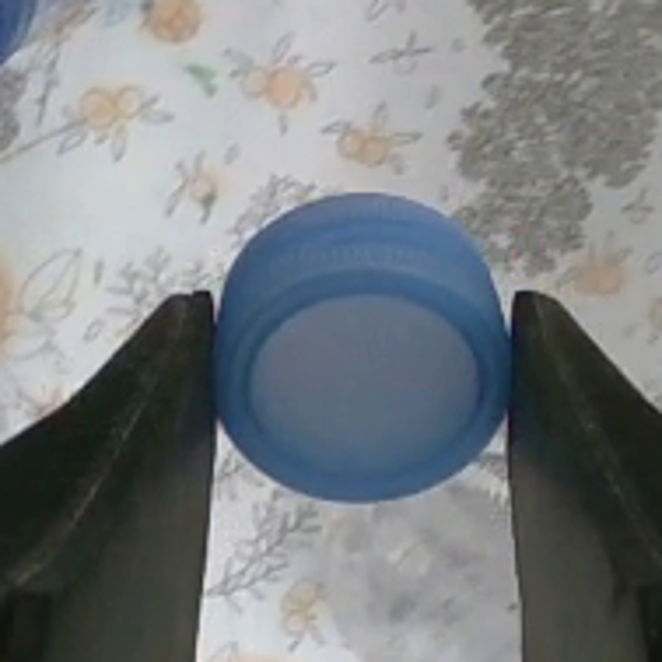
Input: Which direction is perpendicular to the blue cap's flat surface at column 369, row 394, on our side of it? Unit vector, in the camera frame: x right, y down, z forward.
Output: (0.01, 0.51, -0.86)
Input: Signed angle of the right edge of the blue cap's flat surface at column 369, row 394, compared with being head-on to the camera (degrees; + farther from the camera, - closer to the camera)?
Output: 3
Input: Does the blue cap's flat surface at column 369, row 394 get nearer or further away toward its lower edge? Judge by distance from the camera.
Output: Further away.
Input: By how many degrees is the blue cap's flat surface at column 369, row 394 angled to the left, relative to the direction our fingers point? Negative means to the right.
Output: -3
